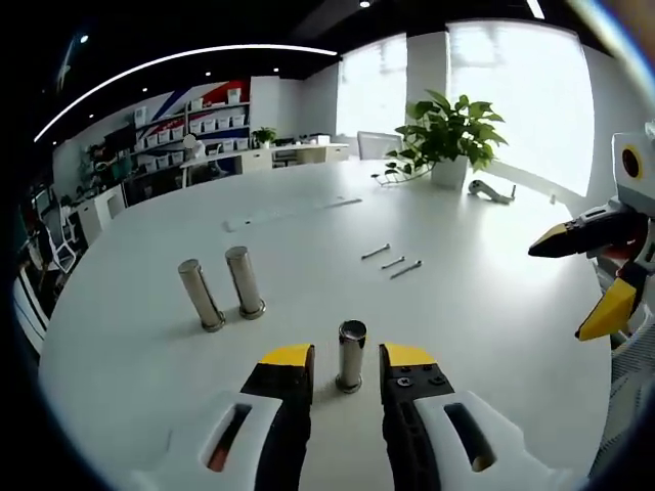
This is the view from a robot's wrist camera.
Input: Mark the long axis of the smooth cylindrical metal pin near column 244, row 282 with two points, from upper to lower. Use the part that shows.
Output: column 234, row 247 and column 257, row 318
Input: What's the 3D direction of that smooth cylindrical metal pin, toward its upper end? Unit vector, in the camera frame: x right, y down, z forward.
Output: [-0.04, -0.88, -0.48]
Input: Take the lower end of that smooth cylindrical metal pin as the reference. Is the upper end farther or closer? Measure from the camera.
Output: closer
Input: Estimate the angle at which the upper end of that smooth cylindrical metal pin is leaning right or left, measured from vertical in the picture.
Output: 18° left
